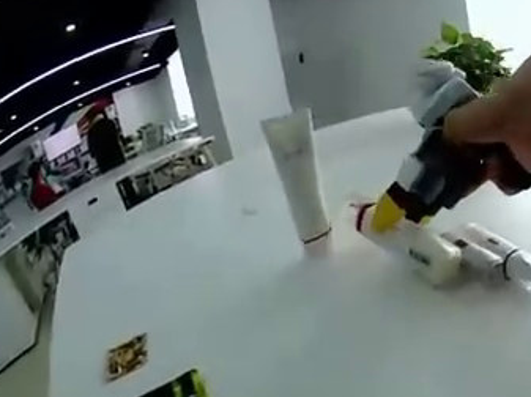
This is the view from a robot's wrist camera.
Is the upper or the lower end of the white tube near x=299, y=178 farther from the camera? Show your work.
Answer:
Ends: lower x=316, y=241; upper x=283, y=114
Axis, upper to lower (right, down, forward): x=0.29, y=0.92, z=0.27
Result: lower
